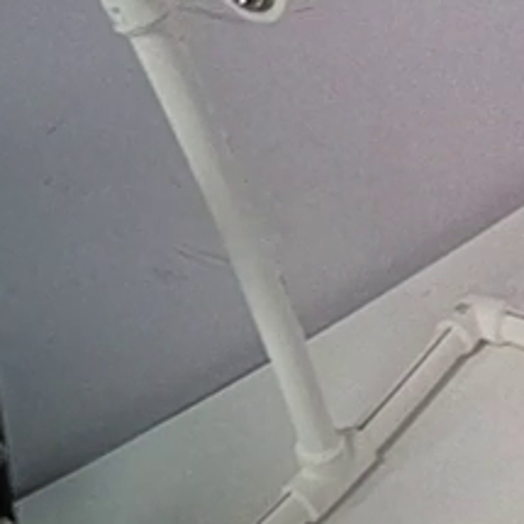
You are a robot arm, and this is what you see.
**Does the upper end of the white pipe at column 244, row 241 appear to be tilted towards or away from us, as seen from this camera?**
Towards us.

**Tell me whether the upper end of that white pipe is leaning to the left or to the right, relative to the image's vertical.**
To the left.

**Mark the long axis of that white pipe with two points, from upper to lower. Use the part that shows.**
column 147, row 29 and column 324, row 459

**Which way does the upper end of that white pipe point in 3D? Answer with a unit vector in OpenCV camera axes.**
x=-0.31, y=-0.79, z=-0.52

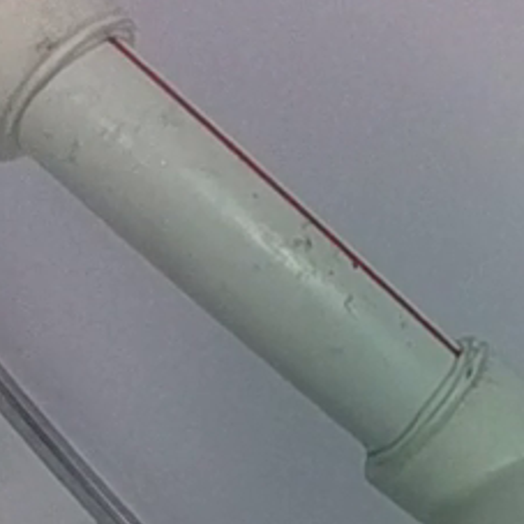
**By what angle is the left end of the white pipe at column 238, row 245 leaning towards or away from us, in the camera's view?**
Away from us by 5°.

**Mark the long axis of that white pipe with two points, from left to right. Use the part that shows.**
column 57, row 75 and column 419, row 413

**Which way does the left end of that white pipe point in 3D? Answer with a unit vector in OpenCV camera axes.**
x=-0.73, y=-0.68, z=0.04

